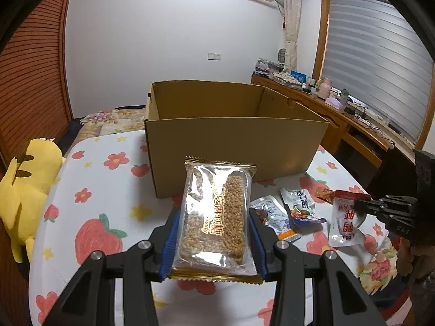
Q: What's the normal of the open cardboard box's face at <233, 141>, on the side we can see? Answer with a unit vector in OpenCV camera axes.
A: (0.32, 0.64, -0.70)
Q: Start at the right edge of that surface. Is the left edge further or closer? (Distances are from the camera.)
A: closer
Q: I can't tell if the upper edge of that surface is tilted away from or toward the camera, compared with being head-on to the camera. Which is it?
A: toward
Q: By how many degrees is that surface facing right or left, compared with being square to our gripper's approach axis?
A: 20° right
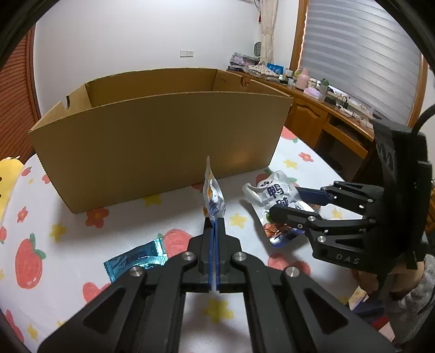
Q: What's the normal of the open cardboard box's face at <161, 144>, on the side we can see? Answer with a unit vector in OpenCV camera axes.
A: (0.43, 0.68, -0.60)
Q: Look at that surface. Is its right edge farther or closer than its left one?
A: farther
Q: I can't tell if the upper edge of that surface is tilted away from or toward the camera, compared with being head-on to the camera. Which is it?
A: toward
